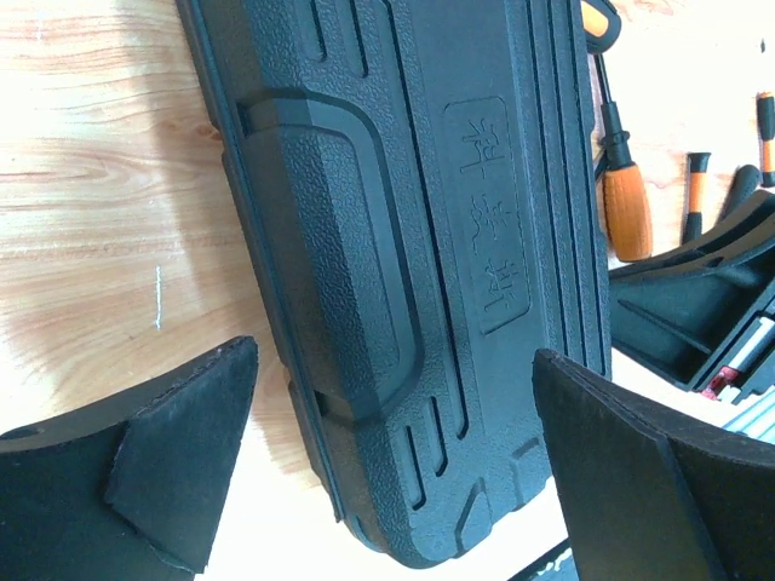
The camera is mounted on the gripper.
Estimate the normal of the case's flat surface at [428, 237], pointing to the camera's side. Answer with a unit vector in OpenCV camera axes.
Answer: x=0.57, y=0.11, z=-0.81
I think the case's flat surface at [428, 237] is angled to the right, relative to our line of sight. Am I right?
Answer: yes
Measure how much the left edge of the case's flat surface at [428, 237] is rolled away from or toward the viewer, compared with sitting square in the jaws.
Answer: toward by 36 deg
